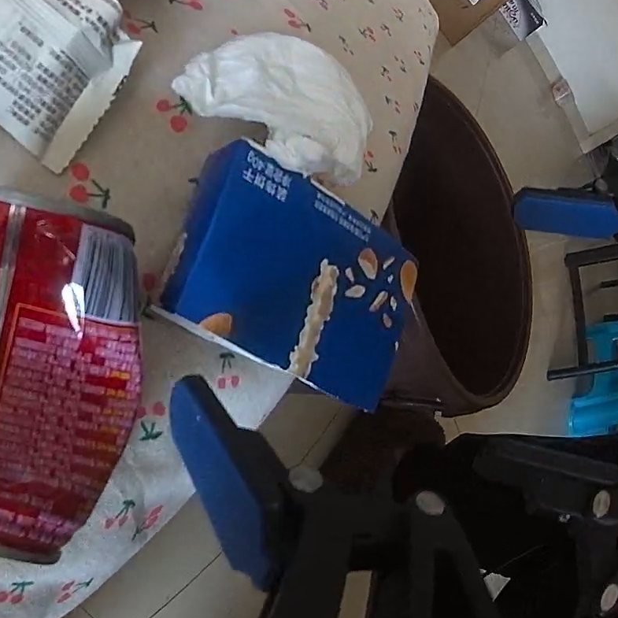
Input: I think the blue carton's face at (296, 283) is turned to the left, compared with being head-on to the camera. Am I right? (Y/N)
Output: N
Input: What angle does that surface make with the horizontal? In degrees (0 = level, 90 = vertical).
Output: 14 deg
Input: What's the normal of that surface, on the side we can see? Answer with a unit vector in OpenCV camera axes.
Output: x=0.62, y=0.05, z=-0.79
